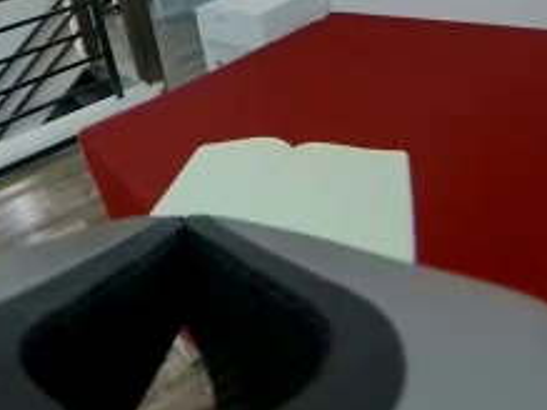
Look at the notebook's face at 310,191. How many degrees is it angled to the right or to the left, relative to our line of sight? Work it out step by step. Normal (right, down, forward): x=-0.11, y=-0.73, z=-0.68
Result: 5 degrees to the left
